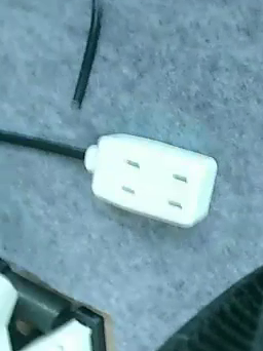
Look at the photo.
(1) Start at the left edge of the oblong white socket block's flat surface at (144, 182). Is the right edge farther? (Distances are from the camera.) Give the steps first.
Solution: Normal (right, down, forward): [-0.46, 0.20, -0.86]
Result: No
